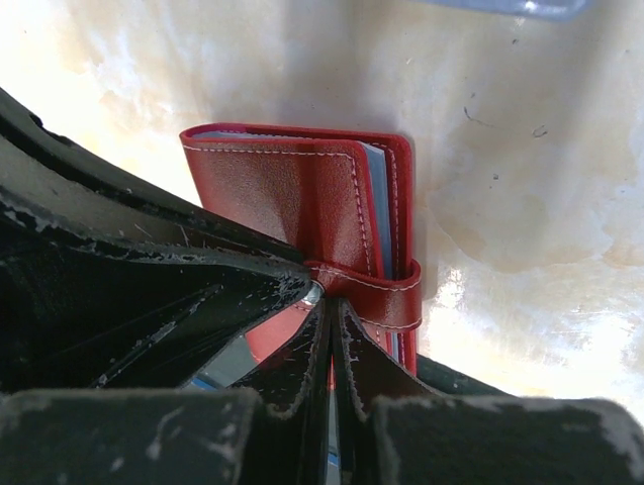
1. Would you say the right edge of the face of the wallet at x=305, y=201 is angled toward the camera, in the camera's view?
Yes
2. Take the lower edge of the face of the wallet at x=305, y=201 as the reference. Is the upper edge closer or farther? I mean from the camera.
Closer
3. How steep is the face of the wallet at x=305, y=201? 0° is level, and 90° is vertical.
1 degree
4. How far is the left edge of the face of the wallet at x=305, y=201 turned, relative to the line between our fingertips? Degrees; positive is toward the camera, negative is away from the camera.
-28
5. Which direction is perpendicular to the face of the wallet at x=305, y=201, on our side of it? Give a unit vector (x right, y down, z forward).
(-0.50, 0.52, -0.69)
